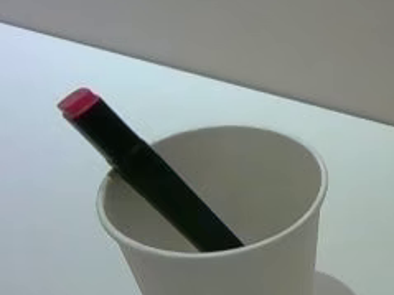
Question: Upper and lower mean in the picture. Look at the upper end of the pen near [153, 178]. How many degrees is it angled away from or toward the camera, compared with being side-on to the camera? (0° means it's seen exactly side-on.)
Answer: Toward the camera by 22°.

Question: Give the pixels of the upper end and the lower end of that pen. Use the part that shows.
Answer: [70, 93] and [229, 256]

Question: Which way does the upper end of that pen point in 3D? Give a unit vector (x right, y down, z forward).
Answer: x=-0.58, y=-0.73, z=-0.37

